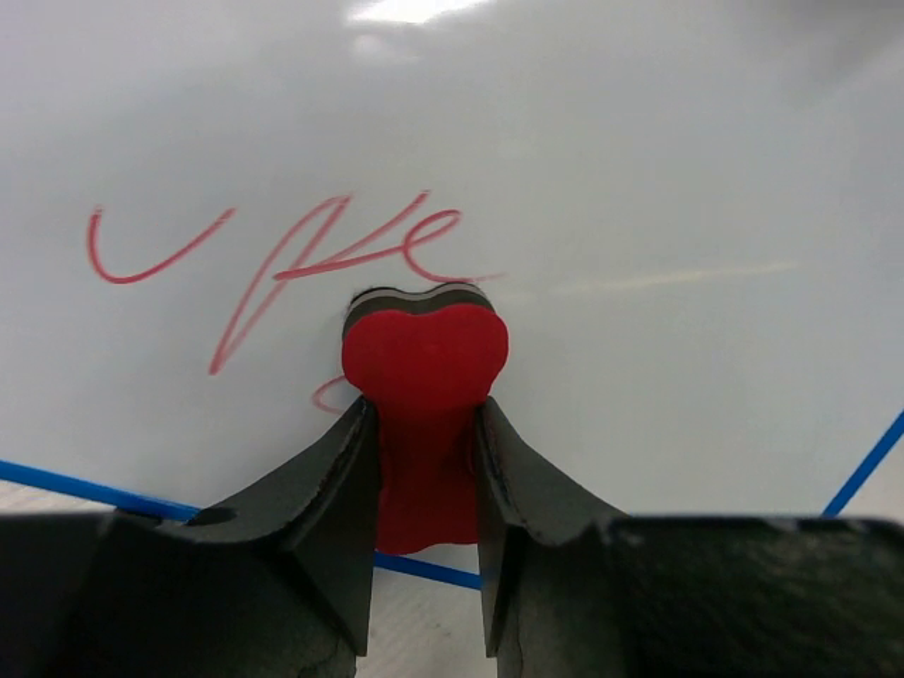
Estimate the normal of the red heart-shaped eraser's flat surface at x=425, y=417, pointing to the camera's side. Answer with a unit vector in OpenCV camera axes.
x=0.04, y=0.36, z=-0.93
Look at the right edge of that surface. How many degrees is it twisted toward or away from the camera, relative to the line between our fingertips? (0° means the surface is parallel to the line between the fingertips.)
away from the camera by 3°
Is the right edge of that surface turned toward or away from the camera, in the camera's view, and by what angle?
0°
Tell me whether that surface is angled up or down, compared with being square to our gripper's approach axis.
up
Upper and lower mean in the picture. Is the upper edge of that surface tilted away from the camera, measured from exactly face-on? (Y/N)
N
